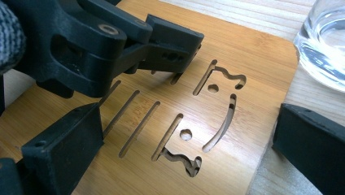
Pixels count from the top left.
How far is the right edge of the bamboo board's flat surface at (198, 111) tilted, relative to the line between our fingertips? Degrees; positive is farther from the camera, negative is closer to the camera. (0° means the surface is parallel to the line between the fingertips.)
-9
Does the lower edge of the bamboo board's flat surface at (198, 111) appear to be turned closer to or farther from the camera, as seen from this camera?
closer
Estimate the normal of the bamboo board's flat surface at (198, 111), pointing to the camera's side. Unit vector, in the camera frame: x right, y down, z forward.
(-0.14, -0.41, -0.90)
